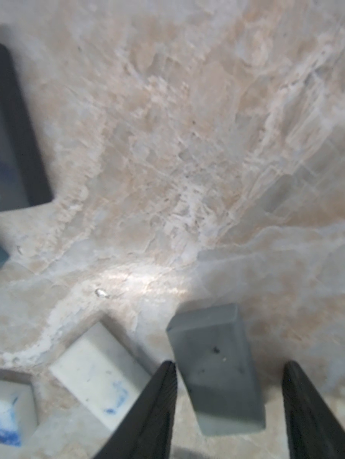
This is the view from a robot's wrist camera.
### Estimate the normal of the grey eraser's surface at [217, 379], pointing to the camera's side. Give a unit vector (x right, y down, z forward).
[-0.34, 0.28, -0.90]

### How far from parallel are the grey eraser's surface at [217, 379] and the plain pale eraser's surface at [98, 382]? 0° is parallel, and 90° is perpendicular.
3 deg

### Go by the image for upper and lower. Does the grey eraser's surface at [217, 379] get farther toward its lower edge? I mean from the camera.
Yes

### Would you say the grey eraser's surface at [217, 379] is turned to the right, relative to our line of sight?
No

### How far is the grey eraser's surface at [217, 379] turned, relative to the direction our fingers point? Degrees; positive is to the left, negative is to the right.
7

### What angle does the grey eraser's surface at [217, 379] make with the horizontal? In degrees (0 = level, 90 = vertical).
1 deg

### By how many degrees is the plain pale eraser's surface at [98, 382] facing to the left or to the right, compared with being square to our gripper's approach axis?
5 deg left

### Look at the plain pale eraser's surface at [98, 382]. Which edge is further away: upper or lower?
Lower

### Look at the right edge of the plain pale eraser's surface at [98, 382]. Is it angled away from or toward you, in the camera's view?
Toward

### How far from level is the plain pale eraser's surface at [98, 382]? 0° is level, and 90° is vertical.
3 deg

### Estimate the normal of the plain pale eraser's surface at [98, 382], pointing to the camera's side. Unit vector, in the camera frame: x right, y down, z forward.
[-0.31, 0.24, -0.92]

